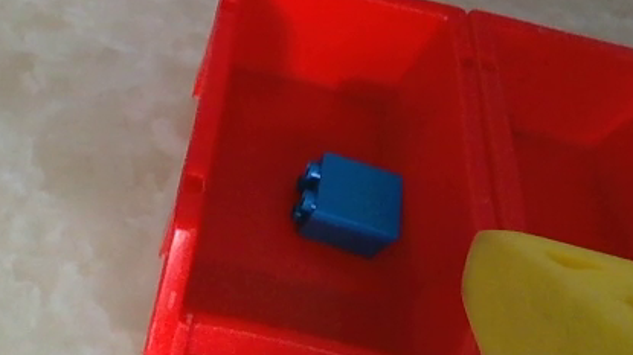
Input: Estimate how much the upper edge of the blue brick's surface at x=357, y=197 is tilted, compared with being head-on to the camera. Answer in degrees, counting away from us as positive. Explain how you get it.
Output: Normal (right, down, forward): x=0.30, y=-0.35, z=-0.89
Result: 21
